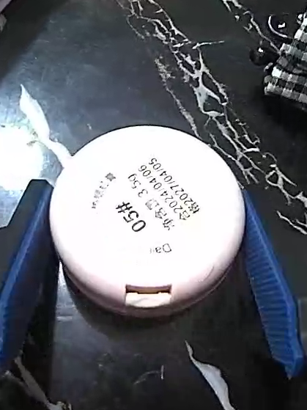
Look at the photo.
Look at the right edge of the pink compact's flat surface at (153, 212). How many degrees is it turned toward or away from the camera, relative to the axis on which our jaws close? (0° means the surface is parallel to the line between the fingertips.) Away from the camera by 2°
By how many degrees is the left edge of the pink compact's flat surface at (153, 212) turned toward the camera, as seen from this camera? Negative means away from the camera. 4
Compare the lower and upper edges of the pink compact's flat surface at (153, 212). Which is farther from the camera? The upper edge
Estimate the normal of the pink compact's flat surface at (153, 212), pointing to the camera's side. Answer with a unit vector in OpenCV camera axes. [0.07, -0.42, -0.91]
